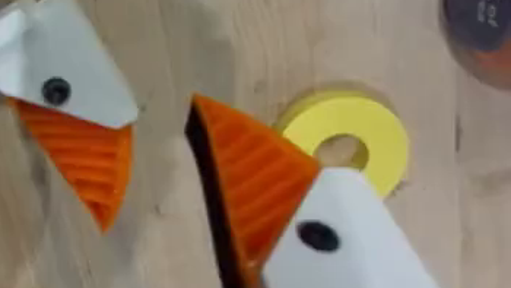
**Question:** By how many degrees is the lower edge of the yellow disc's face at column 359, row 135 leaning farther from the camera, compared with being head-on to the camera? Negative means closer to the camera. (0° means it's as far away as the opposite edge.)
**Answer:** 24

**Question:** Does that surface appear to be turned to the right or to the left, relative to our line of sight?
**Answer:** to the right

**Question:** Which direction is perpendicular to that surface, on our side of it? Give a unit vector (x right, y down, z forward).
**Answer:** [0.25, 0.40, -0.88]

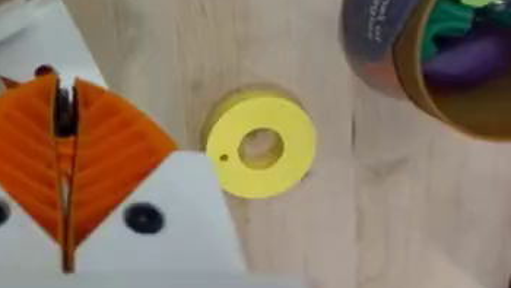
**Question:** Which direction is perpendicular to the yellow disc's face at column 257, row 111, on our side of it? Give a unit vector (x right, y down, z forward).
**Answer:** [0.37, 0.38, -0.85]

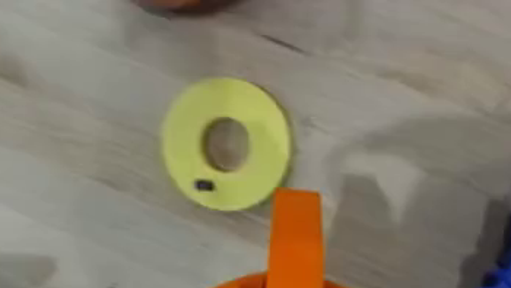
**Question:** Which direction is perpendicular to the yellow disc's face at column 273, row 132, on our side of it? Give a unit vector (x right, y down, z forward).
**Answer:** [-0.19, 0.01, -0.98]

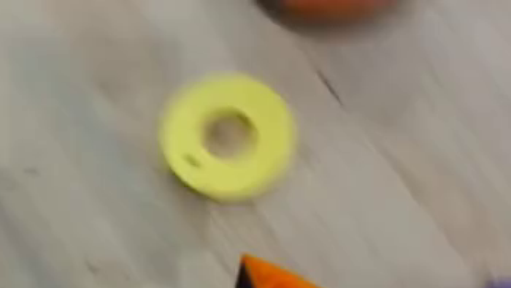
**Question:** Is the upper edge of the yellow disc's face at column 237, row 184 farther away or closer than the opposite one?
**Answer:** farther away

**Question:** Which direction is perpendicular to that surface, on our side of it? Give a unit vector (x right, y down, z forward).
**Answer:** [0.19, -0.33, -0.93]

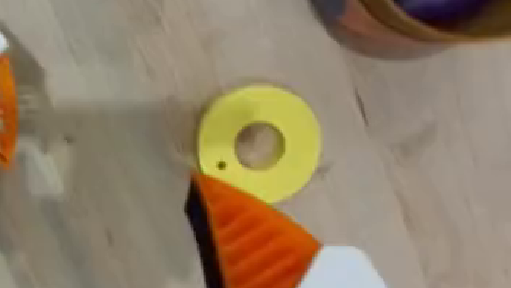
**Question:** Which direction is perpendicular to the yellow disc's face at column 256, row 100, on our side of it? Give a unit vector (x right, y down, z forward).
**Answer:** [0.31, 0.06, -0.95]

